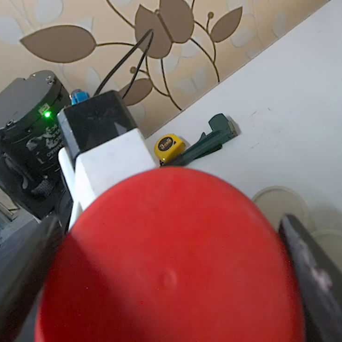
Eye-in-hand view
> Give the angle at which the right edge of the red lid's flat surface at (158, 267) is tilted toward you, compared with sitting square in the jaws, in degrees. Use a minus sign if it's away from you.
6
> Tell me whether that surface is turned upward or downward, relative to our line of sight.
Up
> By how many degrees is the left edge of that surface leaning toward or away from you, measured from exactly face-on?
Away by 7 degrees
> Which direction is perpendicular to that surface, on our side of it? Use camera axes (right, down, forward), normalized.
(-0.09, -0.46, -0.88)
